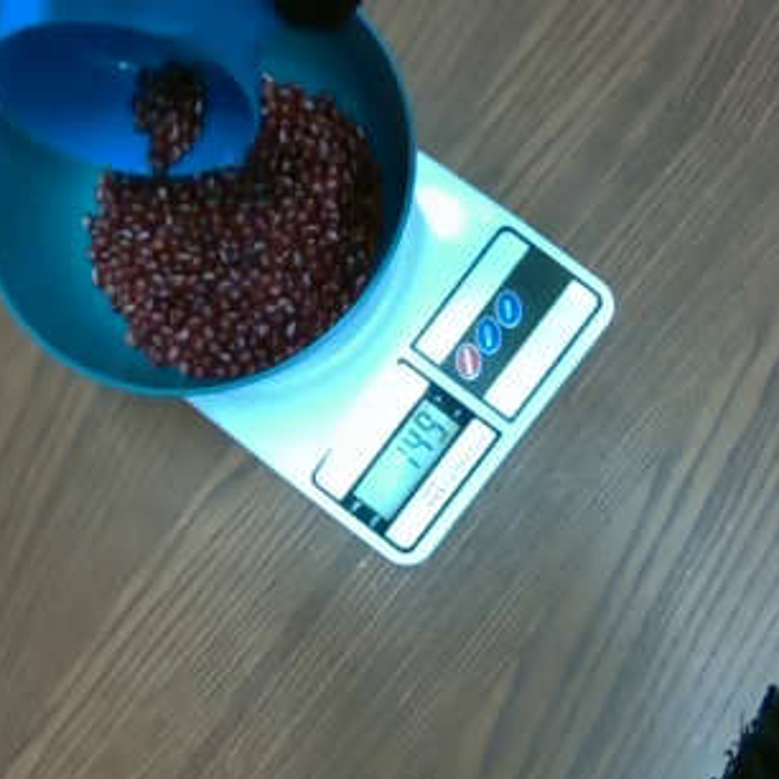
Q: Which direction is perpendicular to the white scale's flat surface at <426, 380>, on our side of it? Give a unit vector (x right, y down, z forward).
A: x=-0.06, y=-0.10, z=-0.99
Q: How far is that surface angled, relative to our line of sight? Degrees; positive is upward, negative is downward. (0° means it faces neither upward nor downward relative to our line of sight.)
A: 6
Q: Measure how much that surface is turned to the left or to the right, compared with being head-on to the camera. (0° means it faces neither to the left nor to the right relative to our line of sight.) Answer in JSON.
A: {"direction": "left", "degrees": 1}
